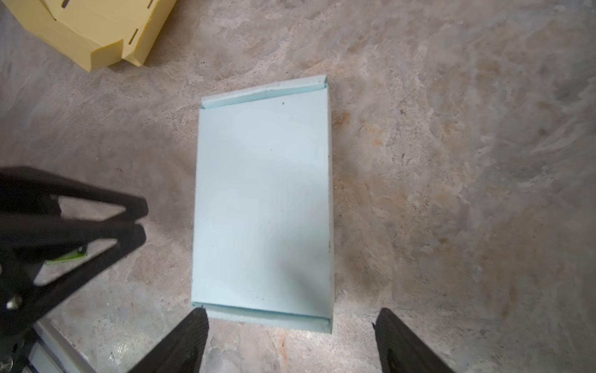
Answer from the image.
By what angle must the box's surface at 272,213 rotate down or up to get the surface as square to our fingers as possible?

turn it down by 32°

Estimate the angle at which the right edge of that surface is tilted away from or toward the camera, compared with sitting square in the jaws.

toward by 16°

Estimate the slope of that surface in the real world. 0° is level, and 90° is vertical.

1°

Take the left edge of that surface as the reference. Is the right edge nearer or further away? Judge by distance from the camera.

nearer

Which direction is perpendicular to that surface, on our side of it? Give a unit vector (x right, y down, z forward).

(-0.22, -0.15, -0.96)

